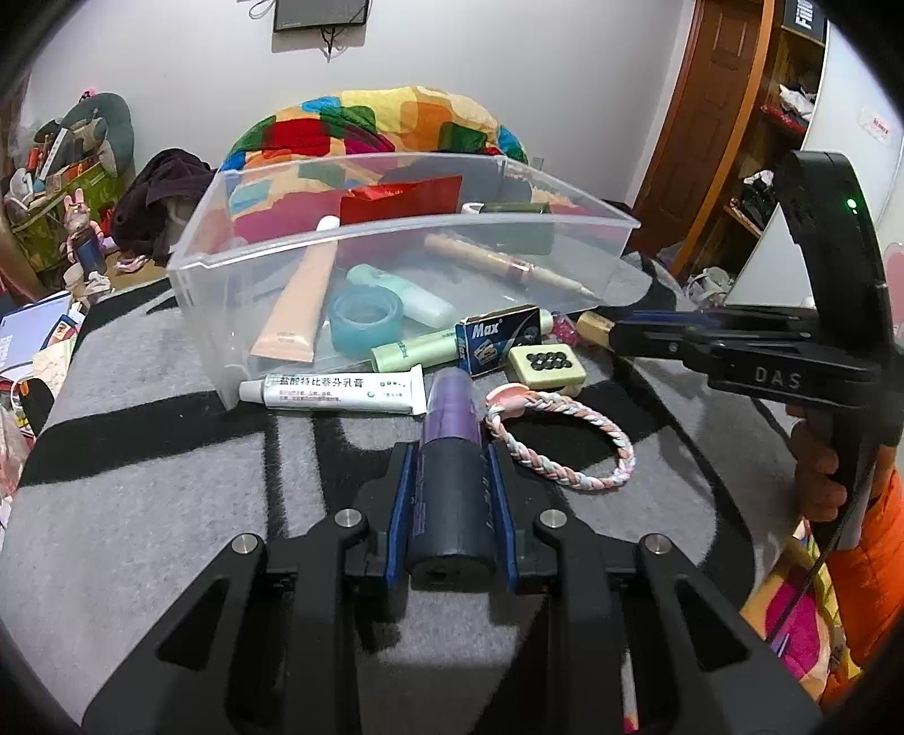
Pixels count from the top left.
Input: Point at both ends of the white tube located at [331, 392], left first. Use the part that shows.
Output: [239, 391] and [425, 392]
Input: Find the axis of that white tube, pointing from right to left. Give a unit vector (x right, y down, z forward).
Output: x=-0.97, y=-0.01, z=-0.25
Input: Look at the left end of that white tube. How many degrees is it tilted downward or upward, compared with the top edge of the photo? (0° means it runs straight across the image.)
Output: 0°
